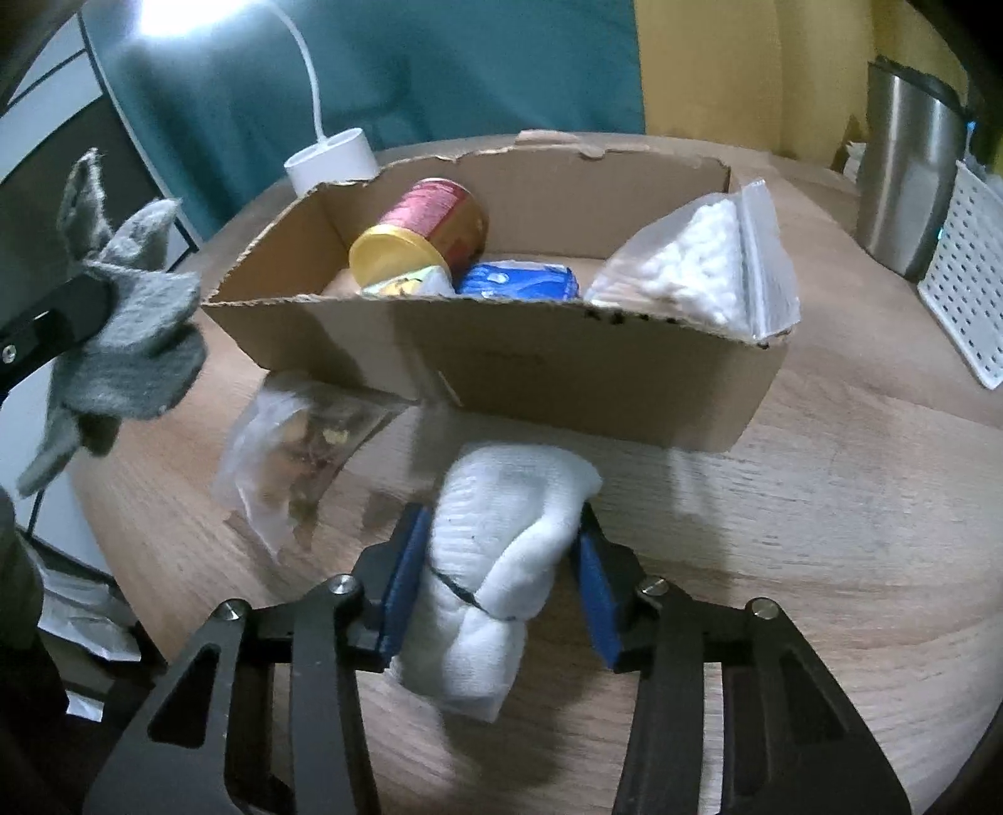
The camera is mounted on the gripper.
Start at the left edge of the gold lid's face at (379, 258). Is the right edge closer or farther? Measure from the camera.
closer
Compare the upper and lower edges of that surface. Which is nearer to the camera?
the upper edge
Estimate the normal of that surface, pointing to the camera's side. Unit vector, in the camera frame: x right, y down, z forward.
(-0.38, 0.67, -0.64)
